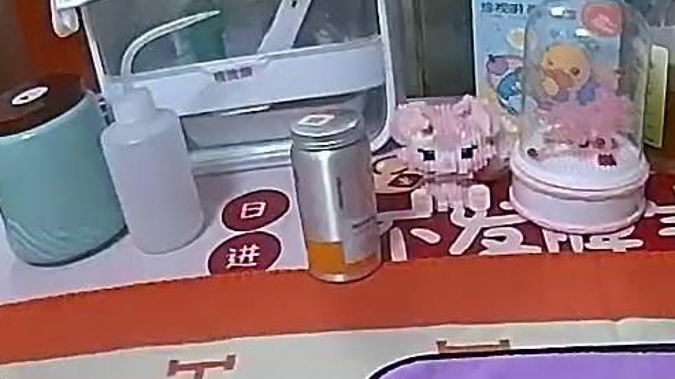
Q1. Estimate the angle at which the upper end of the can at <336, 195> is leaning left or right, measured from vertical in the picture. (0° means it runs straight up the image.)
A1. 7° left

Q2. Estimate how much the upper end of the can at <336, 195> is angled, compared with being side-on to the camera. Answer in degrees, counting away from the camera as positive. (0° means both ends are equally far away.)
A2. -22

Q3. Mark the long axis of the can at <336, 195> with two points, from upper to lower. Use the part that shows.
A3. <325, 109> and <347, 280>

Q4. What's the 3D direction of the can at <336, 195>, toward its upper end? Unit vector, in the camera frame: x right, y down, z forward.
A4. [-0.12, -0.92, -0.37]

